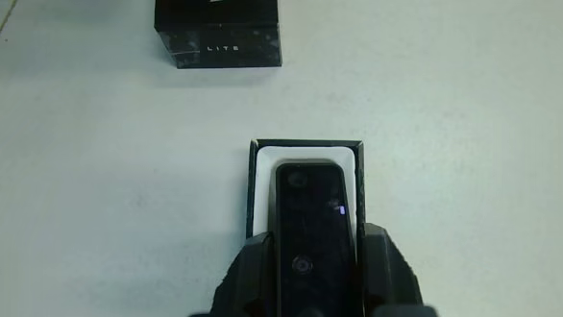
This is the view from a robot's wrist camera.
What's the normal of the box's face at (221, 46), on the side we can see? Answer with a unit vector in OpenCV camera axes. [0.03, 0.90, -0.44]
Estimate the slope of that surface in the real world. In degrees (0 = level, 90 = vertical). 88°.
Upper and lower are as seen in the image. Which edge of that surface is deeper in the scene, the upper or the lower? The lower edge.
